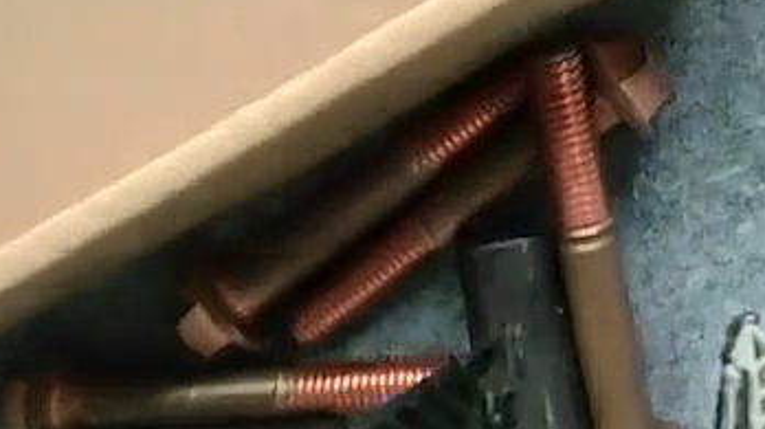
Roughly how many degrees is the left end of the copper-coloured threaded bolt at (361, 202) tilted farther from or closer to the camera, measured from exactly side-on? farther by 11°
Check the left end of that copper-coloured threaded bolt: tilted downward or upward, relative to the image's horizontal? down
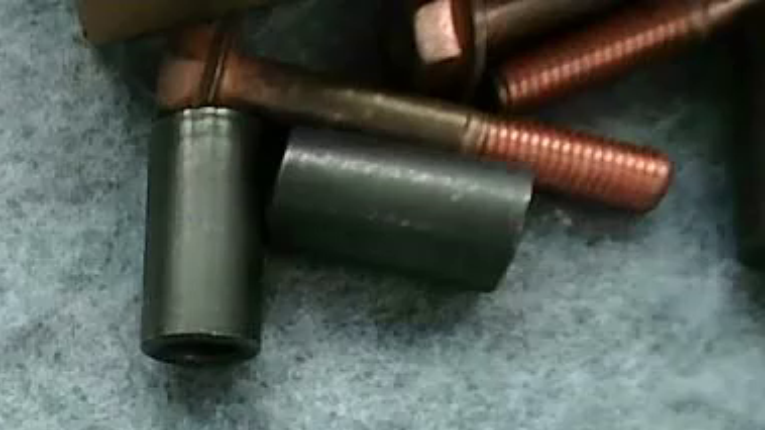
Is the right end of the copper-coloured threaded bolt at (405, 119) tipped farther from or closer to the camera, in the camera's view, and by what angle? farther by 5°
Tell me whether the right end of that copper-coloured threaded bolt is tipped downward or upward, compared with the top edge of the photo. down
